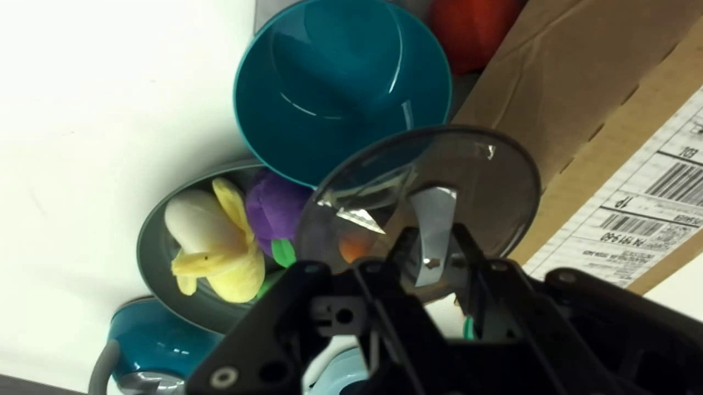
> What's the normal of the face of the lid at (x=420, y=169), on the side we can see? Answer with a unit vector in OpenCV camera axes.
(0.12, 0.60, -0.79)
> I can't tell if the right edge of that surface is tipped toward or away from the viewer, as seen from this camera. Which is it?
Away from the viewer
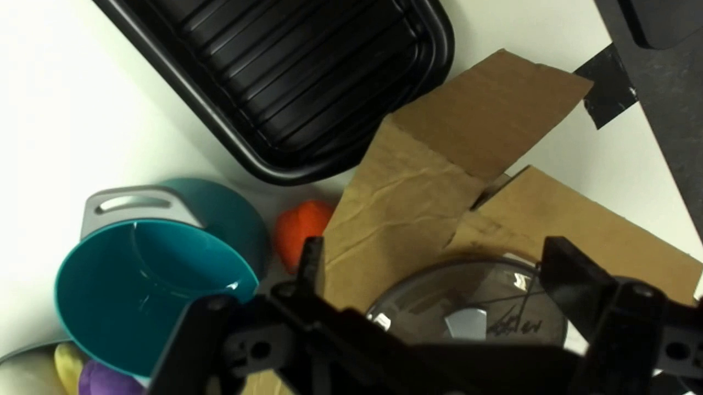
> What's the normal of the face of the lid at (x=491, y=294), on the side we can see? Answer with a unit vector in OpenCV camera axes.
(0.17, 0.38, -0.91)
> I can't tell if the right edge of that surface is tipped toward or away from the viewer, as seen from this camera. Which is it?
Away from the viewer
